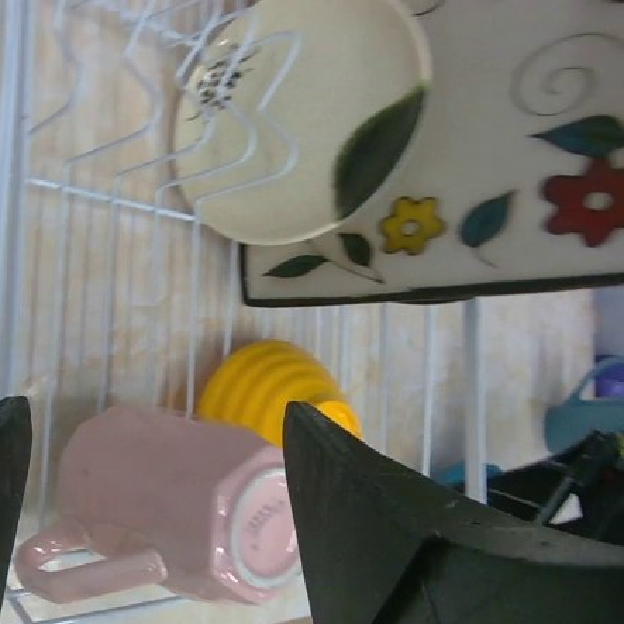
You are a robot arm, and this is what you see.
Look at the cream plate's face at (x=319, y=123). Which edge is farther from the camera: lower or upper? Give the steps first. Normal (right, down, forward): (-0.44, -0.12, -0.89)
Result: The upper edge.
